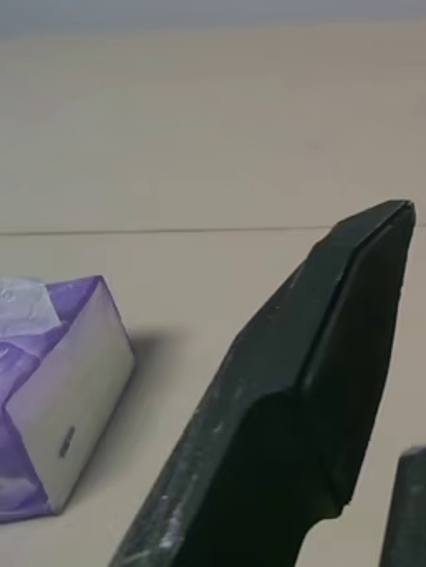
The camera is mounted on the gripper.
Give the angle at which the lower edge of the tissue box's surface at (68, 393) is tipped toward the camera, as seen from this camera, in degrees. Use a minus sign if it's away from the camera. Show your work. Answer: Normal (right, down, forward): x=0.93, y=-0.09, z=-0.34
Result: 6
